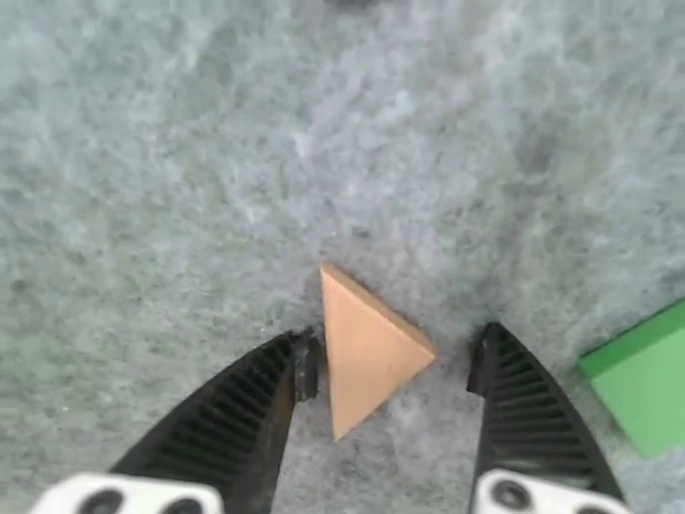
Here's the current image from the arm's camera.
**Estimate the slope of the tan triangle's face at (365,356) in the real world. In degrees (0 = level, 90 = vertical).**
2 deg

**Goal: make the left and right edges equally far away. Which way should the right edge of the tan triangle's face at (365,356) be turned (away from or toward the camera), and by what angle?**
0 deg

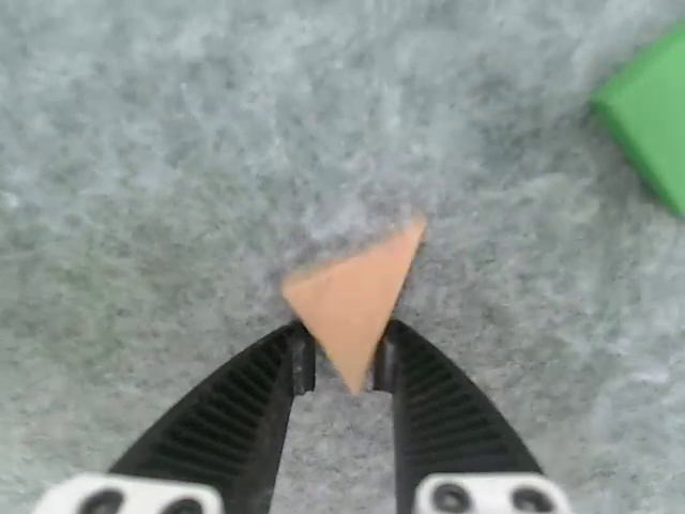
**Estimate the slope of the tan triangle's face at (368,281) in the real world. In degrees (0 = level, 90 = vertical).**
19 deg

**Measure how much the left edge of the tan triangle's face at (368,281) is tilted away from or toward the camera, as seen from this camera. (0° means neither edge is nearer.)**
toward the camera by 7 deg

